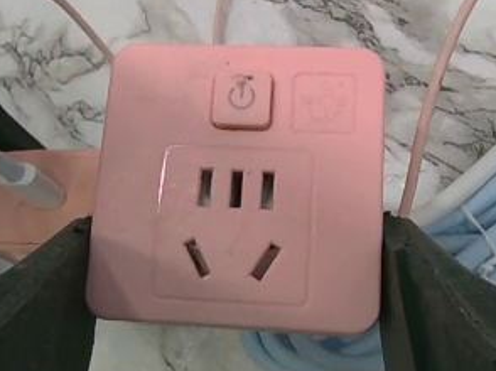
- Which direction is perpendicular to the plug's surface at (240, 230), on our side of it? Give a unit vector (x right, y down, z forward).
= x=-0.11, y=-0.20, z=-0.97
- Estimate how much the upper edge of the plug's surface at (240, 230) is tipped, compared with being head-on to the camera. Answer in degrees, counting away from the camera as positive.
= 8
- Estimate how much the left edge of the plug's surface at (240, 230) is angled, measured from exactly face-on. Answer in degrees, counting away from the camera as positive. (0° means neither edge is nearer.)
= 7
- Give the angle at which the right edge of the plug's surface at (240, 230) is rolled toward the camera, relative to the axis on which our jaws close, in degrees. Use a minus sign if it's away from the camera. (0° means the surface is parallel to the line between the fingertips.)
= 3
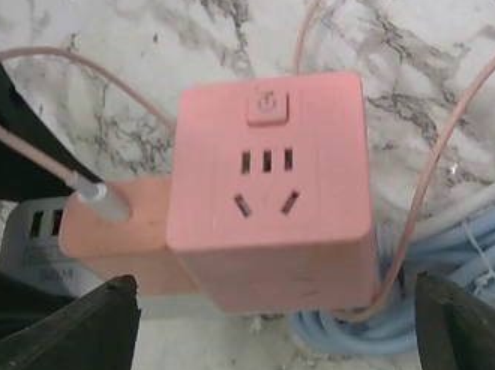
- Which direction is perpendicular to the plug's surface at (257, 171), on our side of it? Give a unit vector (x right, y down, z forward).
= x=-0.24, y=-0.48, z=-0.85
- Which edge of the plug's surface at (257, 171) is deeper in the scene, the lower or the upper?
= The upper edge
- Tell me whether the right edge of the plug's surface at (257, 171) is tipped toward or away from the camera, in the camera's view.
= Toward the camera
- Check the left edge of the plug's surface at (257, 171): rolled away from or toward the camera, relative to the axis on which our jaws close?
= Away from the camera
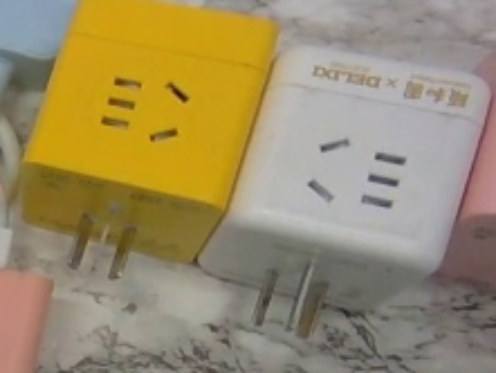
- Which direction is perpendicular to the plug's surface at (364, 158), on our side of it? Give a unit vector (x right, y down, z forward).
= x=0.20, y=-0.33, z=-0.92
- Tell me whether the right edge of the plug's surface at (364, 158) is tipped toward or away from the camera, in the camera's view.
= Away from the camera
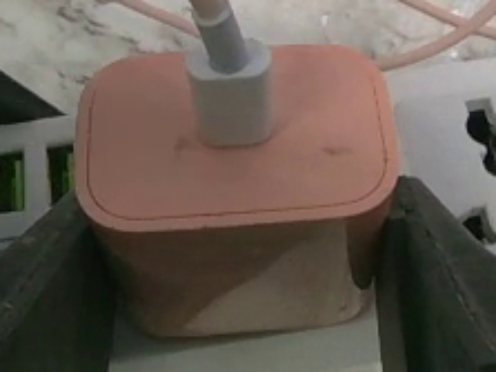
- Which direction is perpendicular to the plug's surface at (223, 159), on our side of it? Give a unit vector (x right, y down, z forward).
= x=-0.06, y=-0.44, z=-0.90
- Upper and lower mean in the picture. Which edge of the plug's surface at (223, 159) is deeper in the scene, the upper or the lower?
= The upper edge
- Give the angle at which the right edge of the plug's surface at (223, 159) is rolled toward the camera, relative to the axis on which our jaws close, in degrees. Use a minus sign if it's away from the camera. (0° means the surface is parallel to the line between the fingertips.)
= -1
